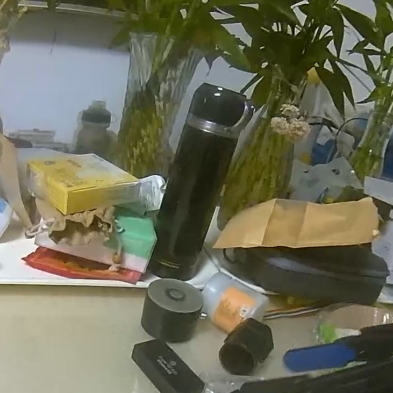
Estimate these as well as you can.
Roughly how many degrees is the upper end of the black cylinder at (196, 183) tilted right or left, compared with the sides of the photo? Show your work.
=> Ends: upper (224, 88); lower (169, 279)
Result: right by 16°
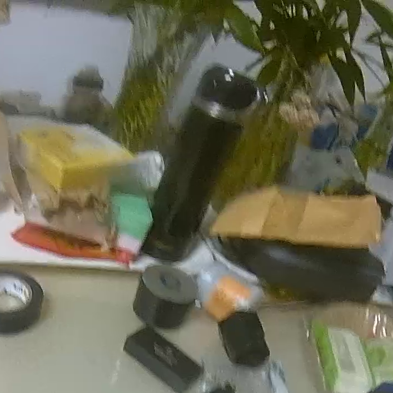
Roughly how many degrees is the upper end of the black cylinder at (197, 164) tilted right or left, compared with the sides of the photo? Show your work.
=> Ends: upper (235, 71); lower (160, 259)
Result: right by 22°
